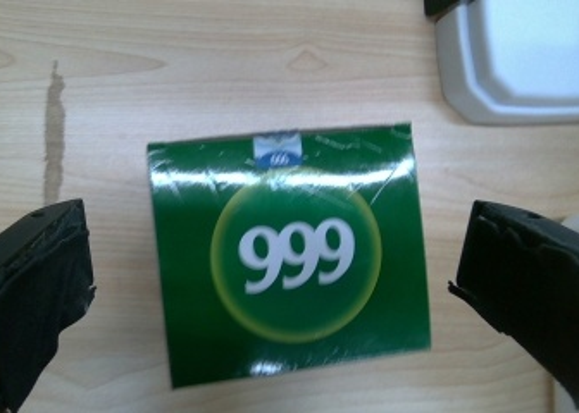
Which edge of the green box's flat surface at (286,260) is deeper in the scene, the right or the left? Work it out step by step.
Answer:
Normal (right, down, forward): x=0.24, y=0.01, z=-0.97
Result: right
